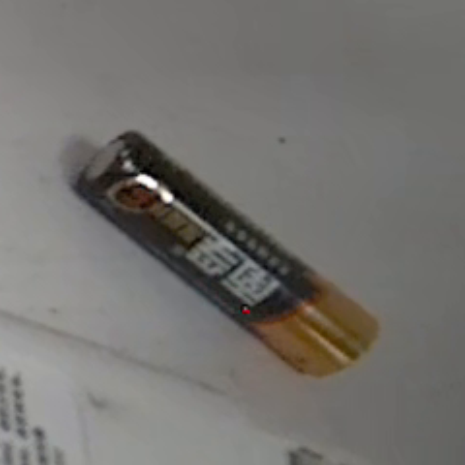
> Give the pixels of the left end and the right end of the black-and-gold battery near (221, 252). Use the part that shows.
(93, 155) and (359, 357)
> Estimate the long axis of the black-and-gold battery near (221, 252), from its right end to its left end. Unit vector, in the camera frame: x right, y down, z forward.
x=-0.69, y=-0.62, z=-0.37
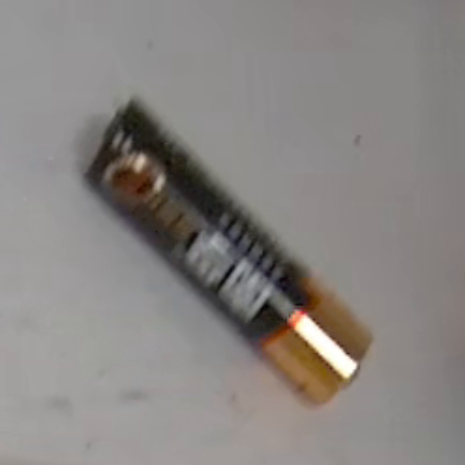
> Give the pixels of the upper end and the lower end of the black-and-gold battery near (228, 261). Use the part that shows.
(101, 130) and (349, 385)
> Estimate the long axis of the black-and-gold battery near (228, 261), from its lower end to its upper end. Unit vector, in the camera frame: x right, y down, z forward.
x=-0.76, y=-0.64, z=-0.07
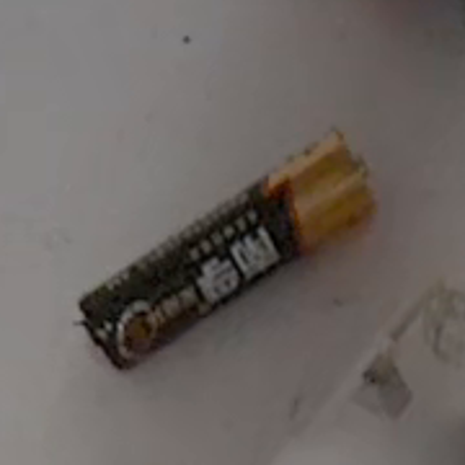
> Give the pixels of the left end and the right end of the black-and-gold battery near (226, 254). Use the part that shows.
(89, 344) and (364, 164)
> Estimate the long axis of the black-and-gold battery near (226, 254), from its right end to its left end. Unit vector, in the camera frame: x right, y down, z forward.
x=-0.86, y=0.51, z=0.03
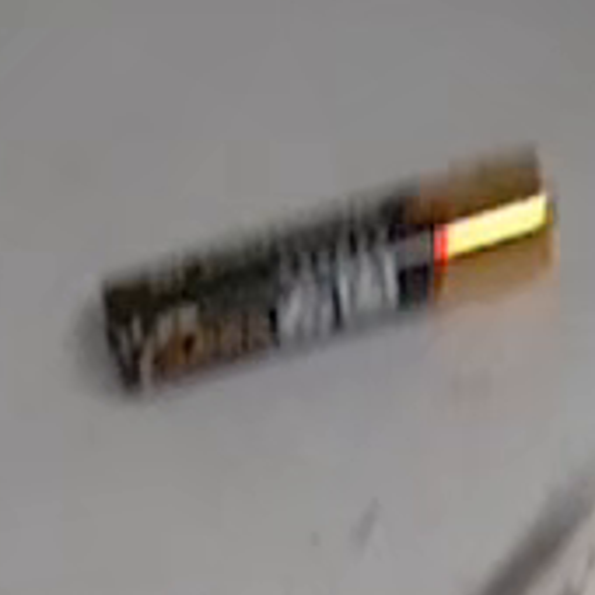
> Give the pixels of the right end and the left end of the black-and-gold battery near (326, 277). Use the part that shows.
(552, 208) and (108, 345)
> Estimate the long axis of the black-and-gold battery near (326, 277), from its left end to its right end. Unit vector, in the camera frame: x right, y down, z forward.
x=0.97, y=-0.24, z=0.04
